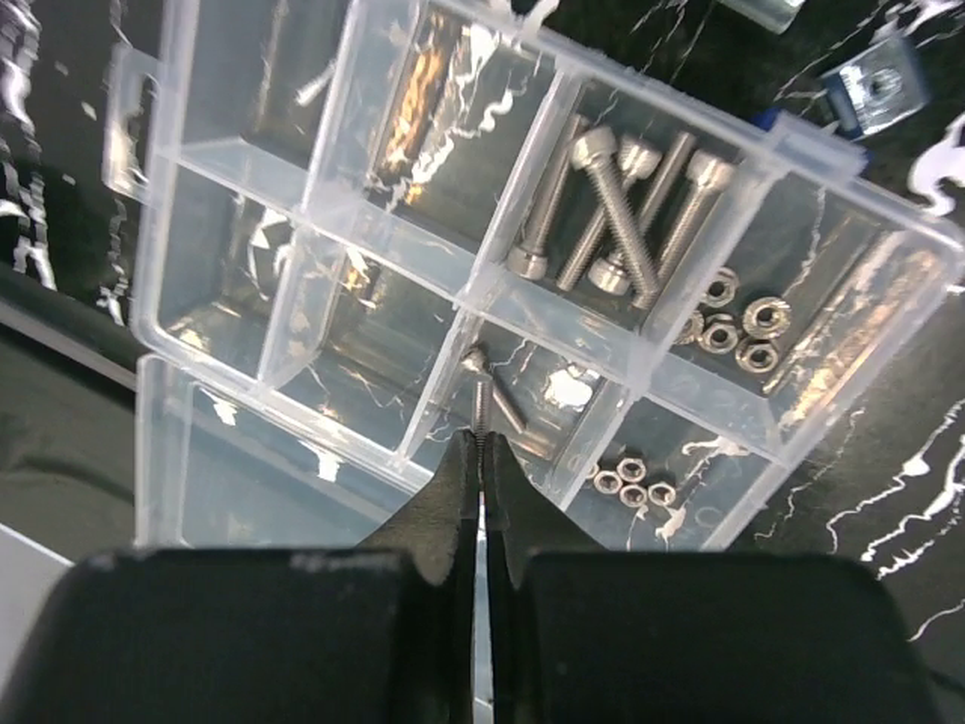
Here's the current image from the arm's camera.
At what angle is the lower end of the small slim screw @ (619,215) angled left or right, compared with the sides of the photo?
21° right
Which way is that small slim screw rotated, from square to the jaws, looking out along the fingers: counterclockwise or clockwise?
counterclockwise
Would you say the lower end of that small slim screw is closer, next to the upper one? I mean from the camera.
no
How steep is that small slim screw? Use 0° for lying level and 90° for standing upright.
3°
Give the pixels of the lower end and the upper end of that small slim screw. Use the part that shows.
(651,294) and (587,132)
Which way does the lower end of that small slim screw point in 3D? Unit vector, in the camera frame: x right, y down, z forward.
x=0.44, y=0.85, z=0.31
